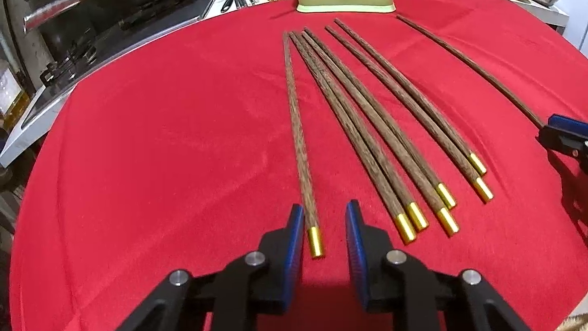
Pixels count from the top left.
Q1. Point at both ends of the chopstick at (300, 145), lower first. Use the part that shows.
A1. (318, 258) and (284, 32)

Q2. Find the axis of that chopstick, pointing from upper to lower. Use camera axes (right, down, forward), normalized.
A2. (0.10, 0.80, -0.59)

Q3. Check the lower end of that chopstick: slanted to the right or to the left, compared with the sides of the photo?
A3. right

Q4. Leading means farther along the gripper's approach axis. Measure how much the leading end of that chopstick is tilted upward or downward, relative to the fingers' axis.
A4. 36° up

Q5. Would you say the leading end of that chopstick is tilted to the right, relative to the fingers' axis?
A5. no

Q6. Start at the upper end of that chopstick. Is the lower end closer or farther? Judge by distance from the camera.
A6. closer

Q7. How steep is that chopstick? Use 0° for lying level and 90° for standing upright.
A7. 1°

